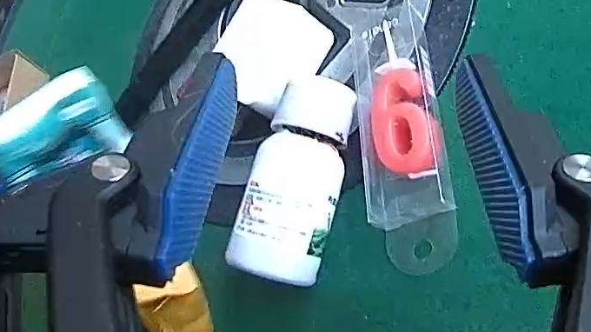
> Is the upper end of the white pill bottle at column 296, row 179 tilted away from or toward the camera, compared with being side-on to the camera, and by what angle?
13° away
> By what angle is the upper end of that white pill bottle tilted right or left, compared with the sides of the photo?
17° right
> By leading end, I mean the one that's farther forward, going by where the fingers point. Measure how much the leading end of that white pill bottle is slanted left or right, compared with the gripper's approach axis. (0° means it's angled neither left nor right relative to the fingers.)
17° right
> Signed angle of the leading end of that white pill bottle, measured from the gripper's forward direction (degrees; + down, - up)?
-34
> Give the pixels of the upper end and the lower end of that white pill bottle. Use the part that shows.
column 326, row 78 and column 264, row 278
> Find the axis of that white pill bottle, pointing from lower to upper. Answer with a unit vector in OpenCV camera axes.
[0.28, -0.93, 0.24]
